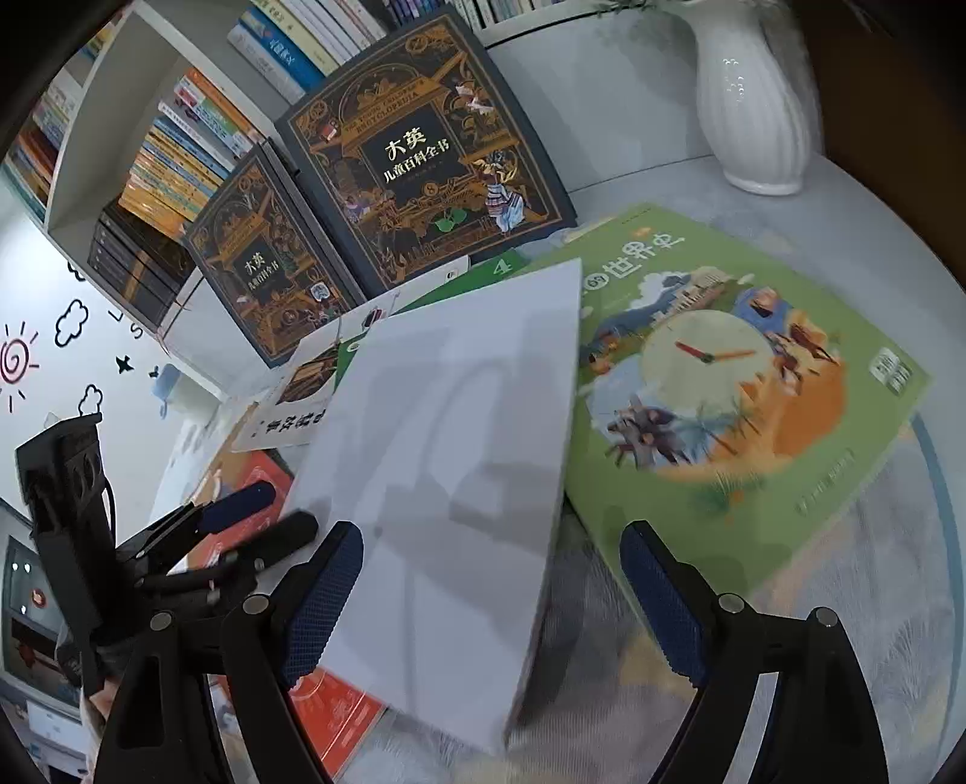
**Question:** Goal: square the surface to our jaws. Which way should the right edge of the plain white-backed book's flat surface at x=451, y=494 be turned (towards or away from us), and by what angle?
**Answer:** Turn it away from us by 28 degrees

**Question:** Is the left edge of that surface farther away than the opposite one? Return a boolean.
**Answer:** True

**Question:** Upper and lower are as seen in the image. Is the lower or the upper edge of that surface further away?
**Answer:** Upper

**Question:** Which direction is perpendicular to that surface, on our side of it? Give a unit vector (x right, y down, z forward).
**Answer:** (-0.48, -0.56, -0.68)

